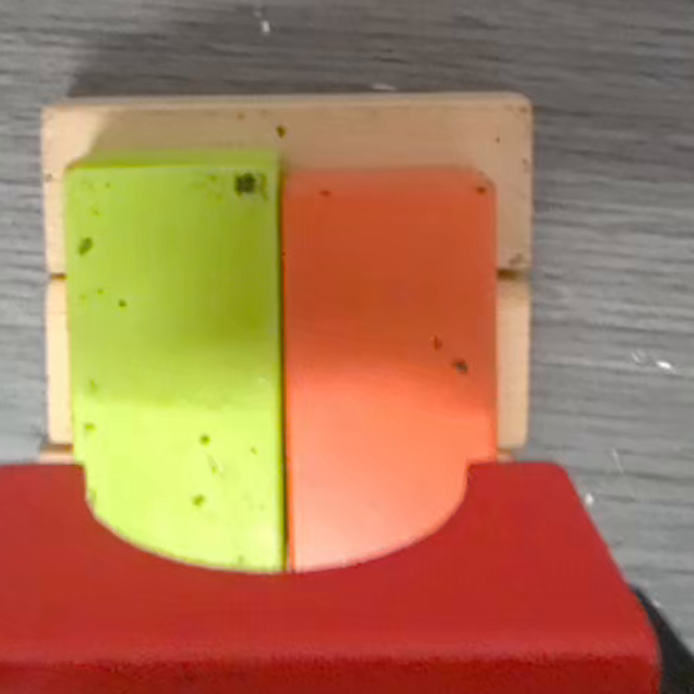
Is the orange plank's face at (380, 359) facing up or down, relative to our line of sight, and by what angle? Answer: Down by 19°.
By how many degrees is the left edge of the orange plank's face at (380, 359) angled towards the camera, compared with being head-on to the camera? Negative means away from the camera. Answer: 2
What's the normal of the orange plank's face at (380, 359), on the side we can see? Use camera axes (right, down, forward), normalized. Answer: (0.00, 0.32, -0.95)
